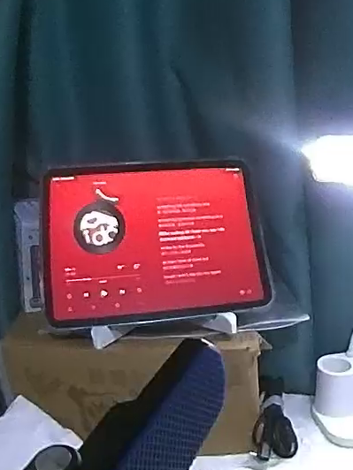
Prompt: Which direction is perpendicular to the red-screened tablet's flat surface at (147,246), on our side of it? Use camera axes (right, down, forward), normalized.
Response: x=0.03, y=-0.37, z=-0.93

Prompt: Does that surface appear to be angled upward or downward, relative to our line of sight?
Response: up

